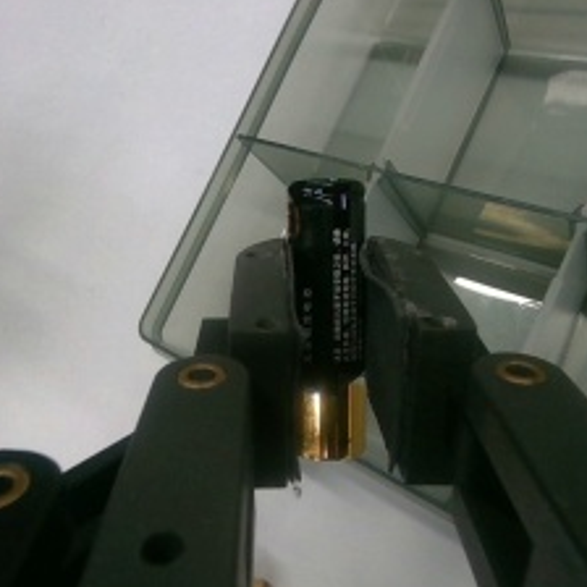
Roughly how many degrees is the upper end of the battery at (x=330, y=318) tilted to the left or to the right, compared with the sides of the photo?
left by 3 deg
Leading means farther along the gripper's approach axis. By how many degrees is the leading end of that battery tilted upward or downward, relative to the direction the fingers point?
up by 73 deg
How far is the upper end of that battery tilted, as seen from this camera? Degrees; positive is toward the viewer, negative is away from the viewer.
3
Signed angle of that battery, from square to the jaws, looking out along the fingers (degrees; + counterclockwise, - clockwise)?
3
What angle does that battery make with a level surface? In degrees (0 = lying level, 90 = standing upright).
18 deg
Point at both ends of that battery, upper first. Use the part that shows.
(x=323, y=178) and (x=337, y=459)
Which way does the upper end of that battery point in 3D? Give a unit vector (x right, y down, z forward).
[-0.05, -1.00, -0.01]
